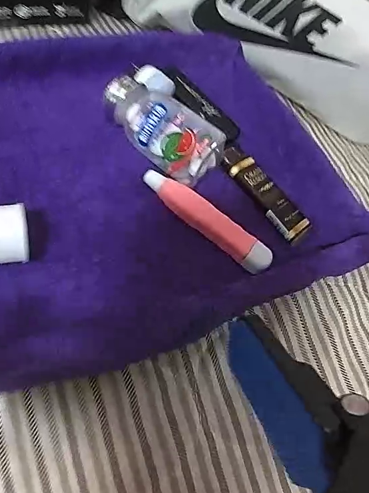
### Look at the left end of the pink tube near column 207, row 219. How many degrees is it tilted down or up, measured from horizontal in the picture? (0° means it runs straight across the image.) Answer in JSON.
{"direction": "up", "degrees": 38}

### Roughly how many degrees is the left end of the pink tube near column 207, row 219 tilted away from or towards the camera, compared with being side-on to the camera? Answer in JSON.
{"direction": "away", "degrees": 4}

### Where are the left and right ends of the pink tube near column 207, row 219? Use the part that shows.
column 145, row 173 and column 268, row 267

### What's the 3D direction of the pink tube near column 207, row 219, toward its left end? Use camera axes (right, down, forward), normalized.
x=-0.79, y=-0.61, z=0.08

